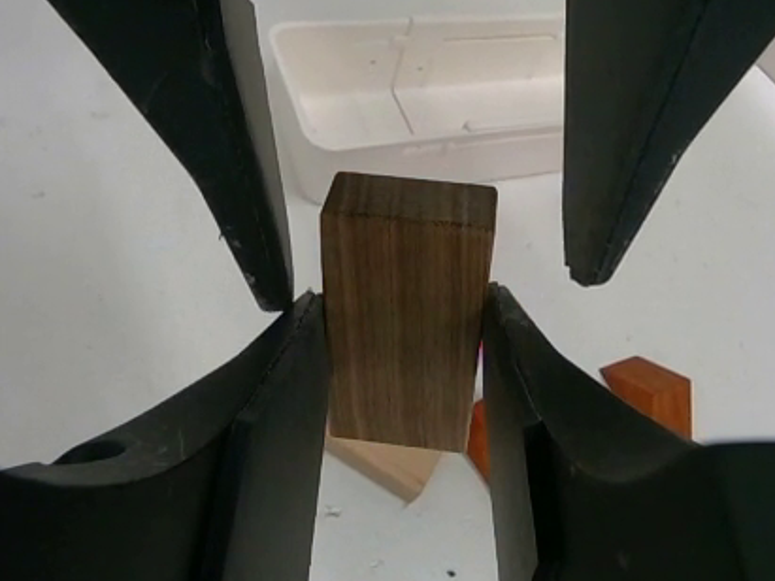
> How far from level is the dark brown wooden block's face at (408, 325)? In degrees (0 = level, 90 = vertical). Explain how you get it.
Normal (right, down, forward): (-0.11, 0.65, -0.75)
Up: (0.22, -0.50, -0.83)
Result: 74 degrees
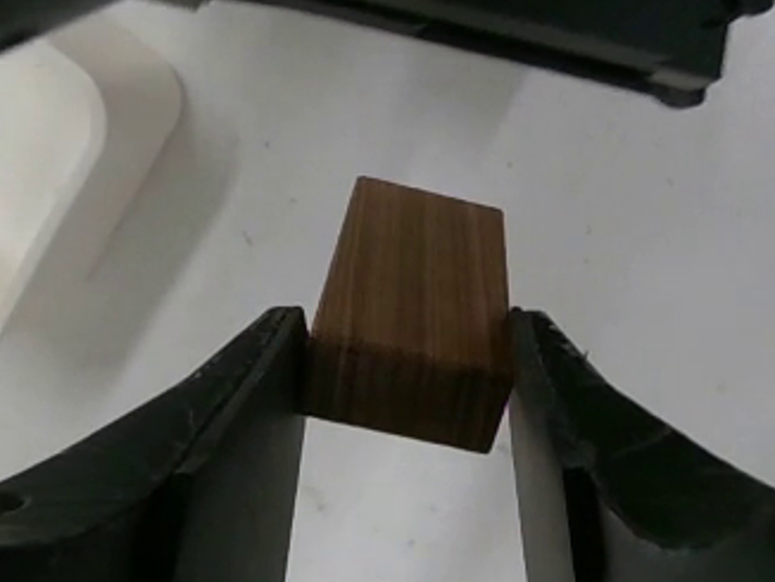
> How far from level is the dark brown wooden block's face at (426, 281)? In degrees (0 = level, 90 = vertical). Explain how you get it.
Normal (right, down, forward): (0.17, -0.84, -0.51)
Up: (-0.27, 0.26, -0.93)
Result: 78 degrees
